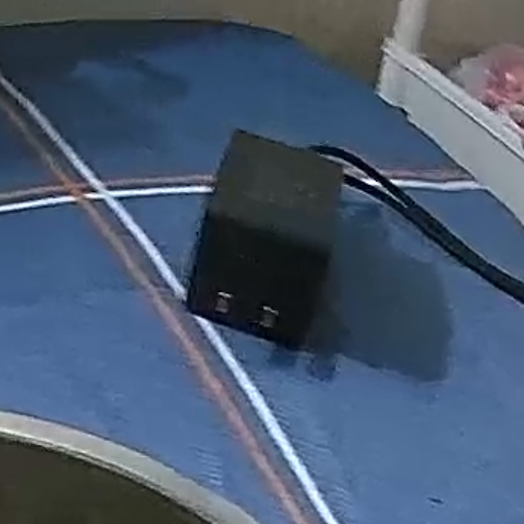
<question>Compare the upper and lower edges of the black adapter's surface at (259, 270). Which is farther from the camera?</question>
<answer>Lower</answer>
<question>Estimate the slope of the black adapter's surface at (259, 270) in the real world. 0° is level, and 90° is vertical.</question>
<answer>87 degrees</answer>
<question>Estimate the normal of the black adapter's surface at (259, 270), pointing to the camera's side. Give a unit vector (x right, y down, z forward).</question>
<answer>x=-0.10, y=0.49, z=-0.87</answer>
